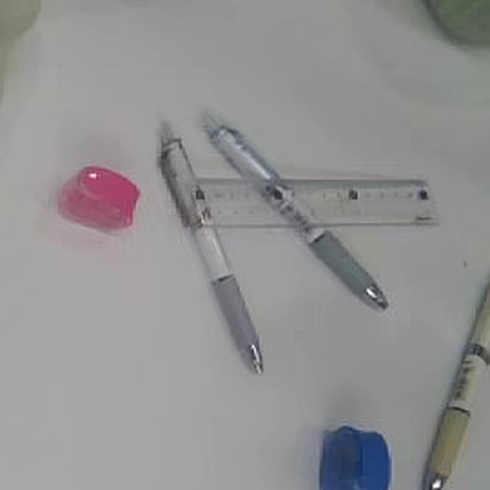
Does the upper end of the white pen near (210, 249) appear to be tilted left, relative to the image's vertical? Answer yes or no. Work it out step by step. Ends: upper (160, 126); lower (260, 372)
Result: Yes.
